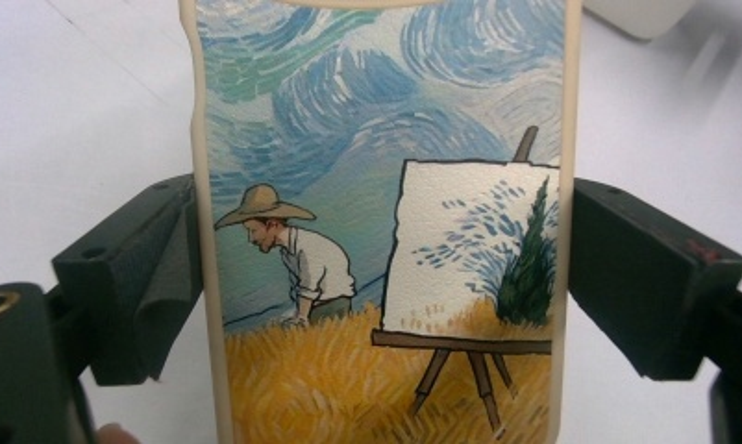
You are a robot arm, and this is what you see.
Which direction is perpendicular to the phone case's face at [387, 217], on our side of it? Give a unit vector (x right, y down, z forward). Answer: (0.04, 0.09, -1.00)
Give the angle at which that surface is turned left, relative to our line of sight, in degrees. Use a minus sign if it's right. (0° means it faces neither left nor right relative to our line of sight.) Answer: -5
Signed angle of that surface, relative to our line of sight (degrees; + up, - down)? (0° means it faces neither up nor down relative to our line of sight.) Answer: -4
